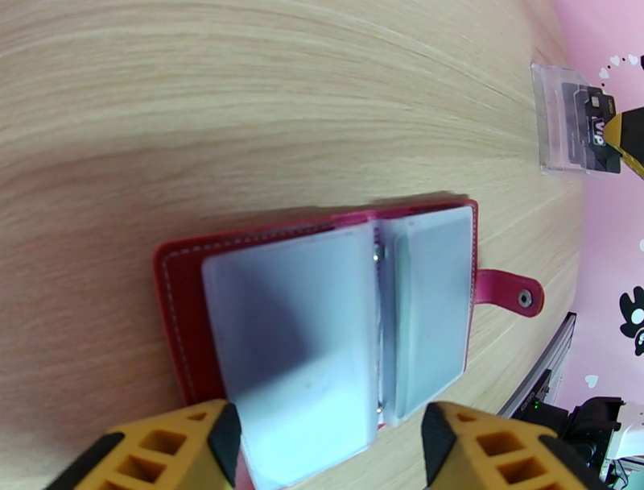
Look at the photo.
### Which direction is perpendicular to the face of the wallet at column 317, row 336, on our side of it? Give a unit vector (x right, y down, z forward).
x=0.56, y=0.11, z=-0.82

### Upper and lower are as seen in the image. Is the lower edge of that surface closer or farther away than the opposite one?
farther away

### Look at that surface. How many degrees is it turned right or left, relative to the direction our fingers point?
right by 36°

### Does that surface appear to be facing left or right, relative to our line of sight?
right

